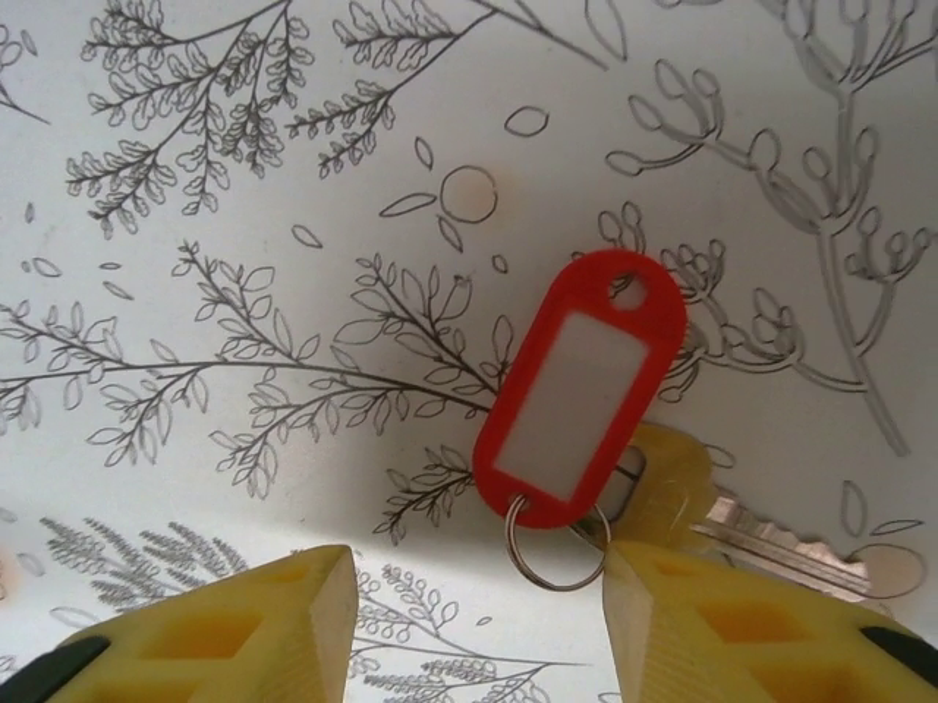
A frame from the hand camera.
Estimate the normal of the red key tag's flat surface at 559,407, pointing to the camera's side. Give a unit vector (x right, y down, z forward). (-0.06, 0.23, -0.97)
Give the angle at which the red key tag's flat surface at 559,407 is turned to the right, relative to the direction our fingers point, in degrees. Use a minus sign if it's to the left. -3
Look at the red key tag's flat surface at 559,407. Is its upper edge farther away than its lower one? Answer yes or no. No
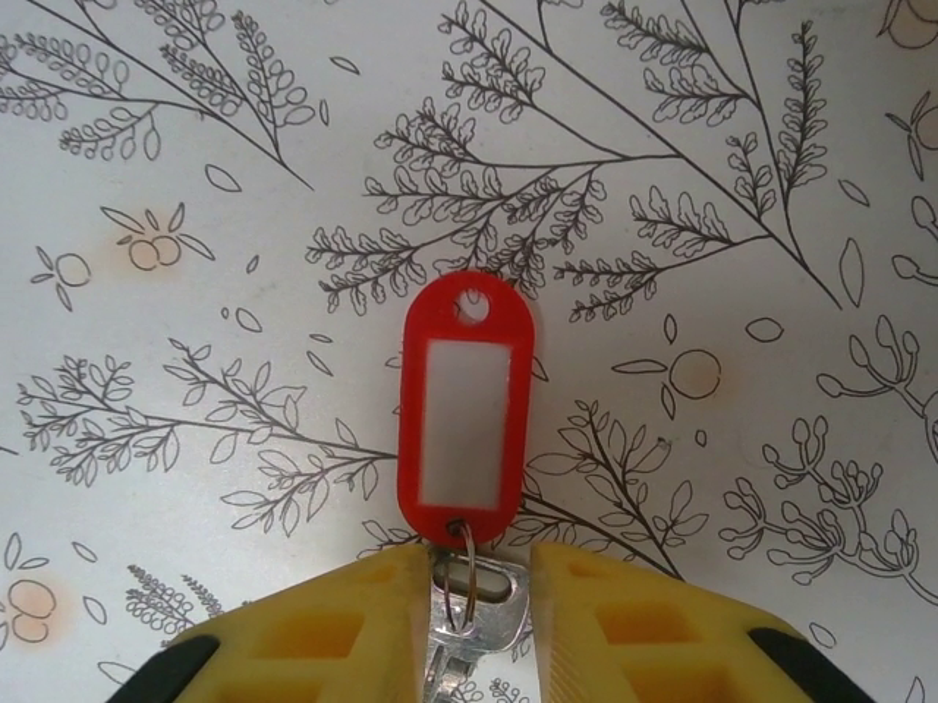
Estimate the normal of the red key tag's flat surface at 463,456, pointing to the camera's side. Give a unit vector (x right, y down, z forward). (-0.03, 0.09, -1.00)
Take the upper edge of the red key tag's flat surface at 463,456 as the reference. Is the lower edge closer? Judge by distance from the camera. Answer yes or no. No
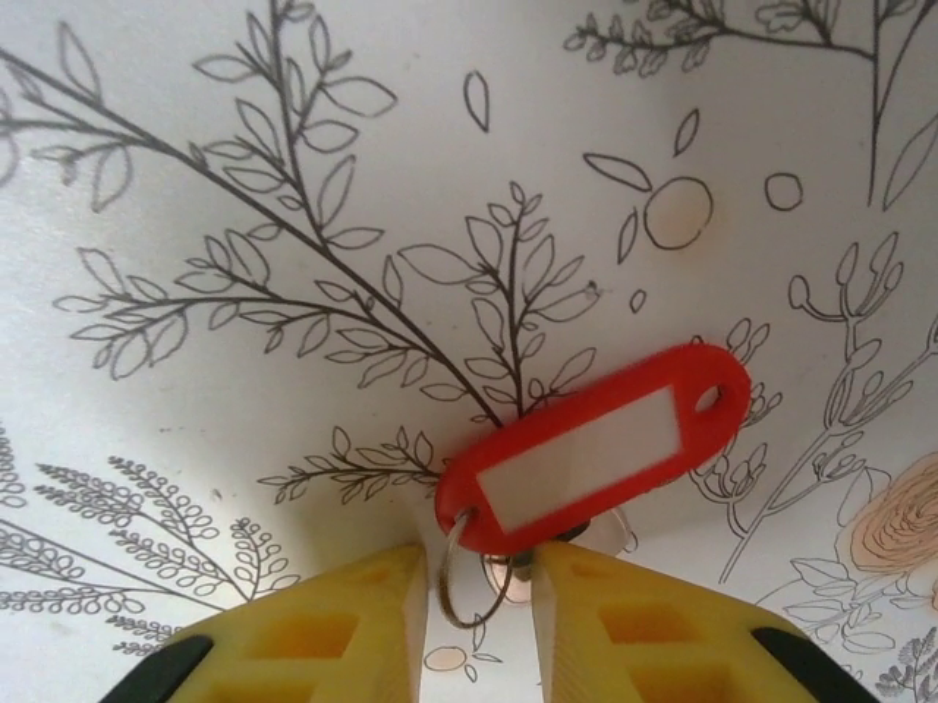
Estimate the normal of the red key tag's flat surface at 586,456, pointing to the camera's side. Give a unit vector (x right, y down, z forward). (0.20, 0.48, -0.85)
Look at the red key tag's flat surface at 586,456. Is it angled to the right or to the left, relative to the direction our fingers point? Right
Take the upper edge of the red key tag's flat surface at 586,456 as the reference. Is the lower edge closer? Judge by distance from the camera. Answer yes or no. No
